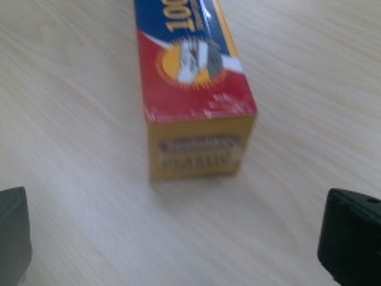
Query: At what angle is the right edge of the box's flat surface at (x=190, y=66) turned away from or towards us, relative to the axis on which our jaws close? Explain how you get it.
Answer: Normal (right, down, forward): [0.08, -0.57, -0.82]
Line between the fingertips: [0.99, 0.01, 0.15]
Result: towards by 3°
